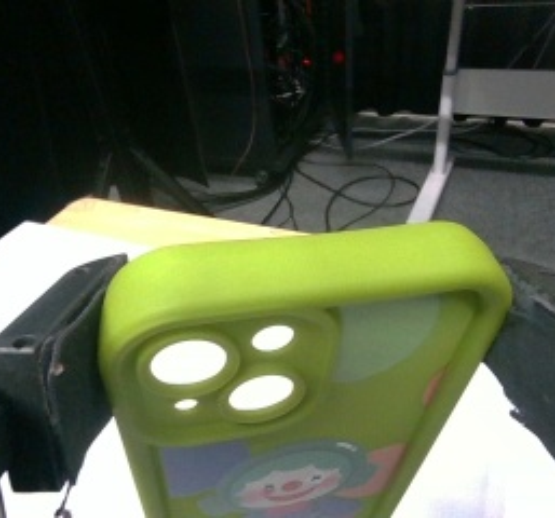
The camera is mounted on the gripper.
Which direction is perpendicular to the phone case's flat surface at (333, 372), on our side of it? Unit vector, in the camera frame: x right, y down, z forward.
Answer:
[0.20, 0.62, -0.76]
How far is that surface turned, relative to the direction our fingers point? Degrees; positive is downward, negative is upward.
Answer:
21
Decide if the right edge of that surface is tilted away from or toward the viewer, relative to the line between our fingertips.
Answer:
away from the viewer
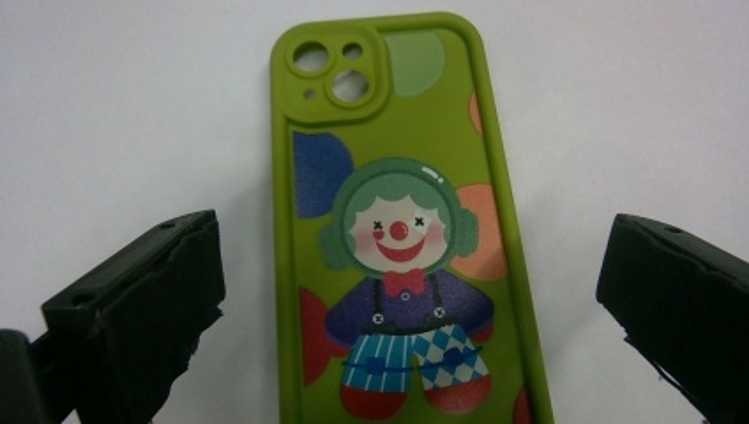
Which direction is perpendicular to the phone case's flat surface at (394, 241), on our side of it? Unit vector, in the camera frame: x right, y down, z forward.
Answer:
[-0.02, -0.24, -0.97]
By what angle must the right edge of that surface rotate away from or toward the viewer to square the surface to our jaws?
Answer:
turn it 1 degree away from the viewer
